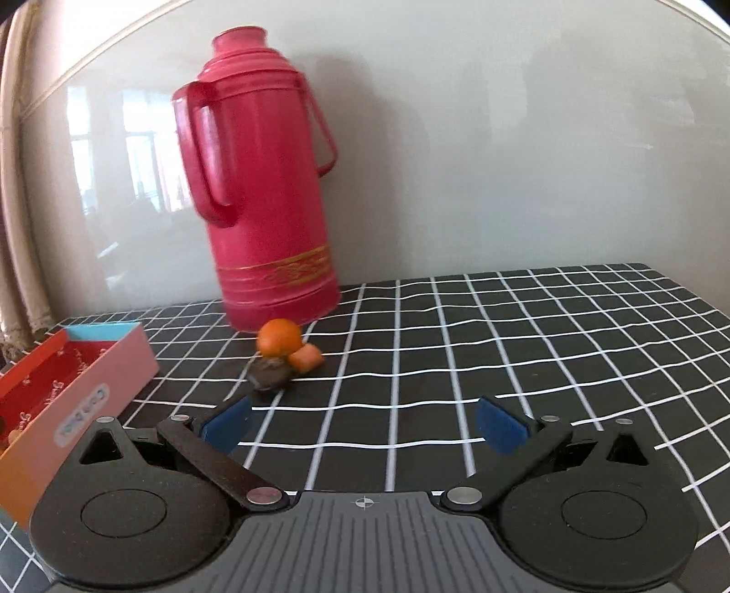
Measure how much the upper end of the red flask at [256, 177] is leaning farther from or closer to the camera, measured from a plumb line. 1 deg closer to the camera.
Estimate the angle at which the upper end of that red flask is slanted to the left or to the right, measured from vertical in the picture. 10 deg to the left.
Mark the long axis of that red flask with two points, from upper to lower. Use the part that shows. [235, 28] and [289, 327]
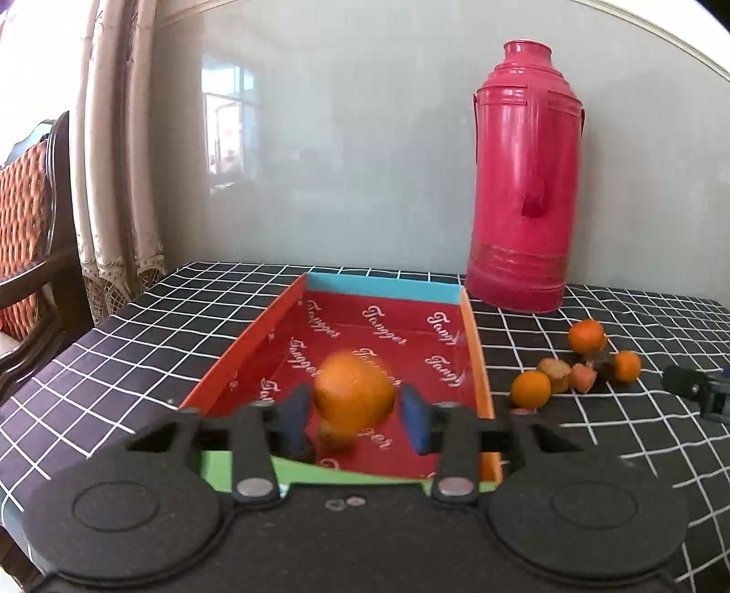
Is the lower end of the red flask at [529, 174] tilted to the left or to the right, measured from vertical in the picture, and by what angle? 4 deg to the left.
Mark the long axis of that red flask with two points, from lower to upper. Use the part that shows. [510, 309] and [529, 40]
